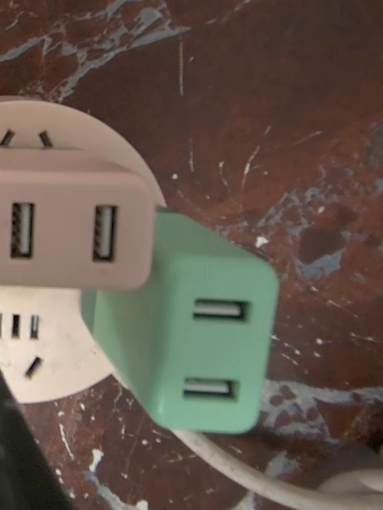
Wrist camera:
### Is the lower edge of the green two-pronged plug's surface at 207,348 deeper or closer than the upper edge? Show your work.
Normal (right, down, forward): x=0.49, y=0.33, z=-0.81
Result: Deeper

